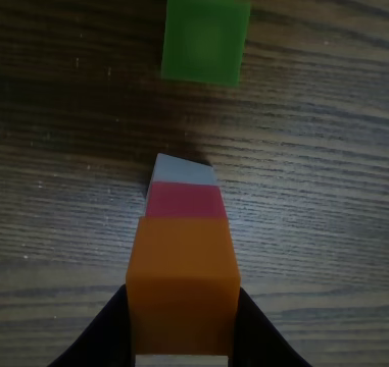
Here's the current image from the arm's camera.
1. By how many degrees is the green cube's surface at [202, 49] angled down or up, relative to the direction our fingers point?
7° up
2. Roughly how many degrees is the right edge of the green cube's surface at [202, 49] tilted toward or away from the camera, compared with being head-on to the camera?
1° away
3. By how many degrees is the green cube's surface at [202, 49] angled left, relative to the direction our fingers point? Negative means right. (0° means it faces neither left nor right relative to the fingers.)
-1
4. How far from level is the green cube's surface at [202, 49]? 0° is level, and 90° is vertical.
4°
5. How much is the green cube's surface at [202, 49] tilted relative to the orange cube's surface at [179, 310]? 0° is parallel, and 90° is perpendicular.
4°
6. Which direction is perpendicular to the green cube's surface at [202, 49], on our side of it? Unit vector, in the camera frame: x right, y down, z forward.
[-0.01, 0.34, -0.94]
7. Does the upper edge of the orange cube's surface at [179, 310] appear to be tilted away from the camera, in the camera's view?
no
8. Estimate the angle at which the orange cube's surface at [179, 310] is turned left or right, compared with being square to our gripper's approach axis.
3° right
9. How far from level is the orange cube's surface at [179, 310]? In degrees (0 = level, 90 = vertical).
6°
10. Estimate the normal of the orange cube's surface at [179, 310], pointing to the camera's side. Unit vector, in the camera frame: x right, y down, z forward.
[0.04, 0.29, -0.96]
